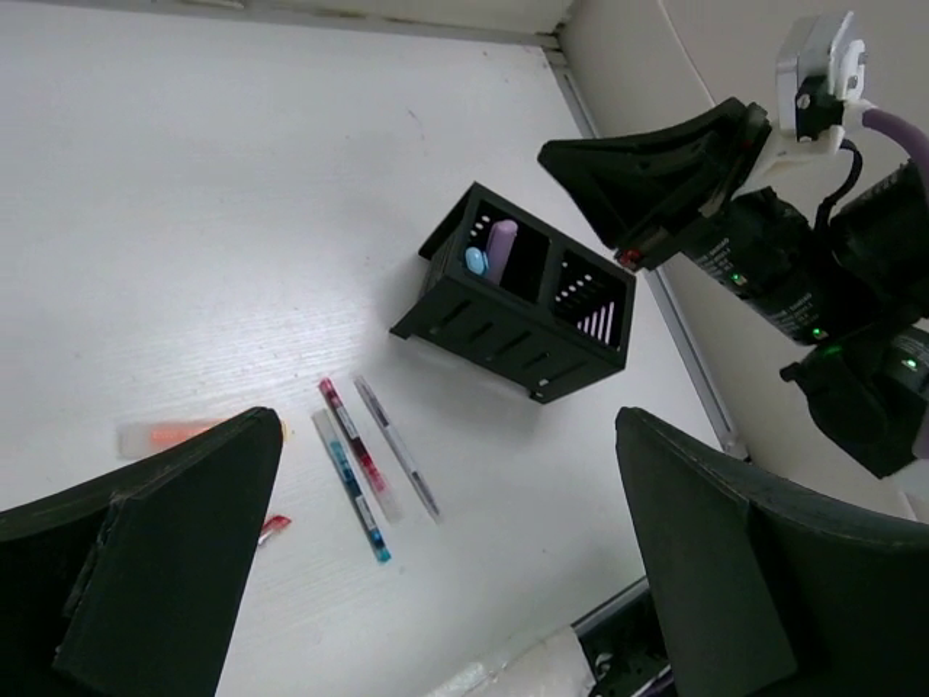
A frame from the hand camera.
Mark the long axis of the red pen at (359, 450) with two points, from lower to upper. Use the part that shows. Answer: (397, 520) and (323, 380)
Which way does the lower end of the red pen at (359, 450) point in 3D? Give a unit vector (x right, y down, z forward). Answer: x=0.47, y=0.88, z=-0.04
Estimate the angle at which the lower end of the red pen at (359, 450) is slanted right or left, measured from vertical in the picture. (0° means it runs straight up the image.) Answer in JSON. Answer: {"direction": "right", "degrees": 28}
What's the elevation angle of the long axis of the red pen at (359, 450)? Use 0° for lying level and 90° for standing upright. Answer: 2 degrees
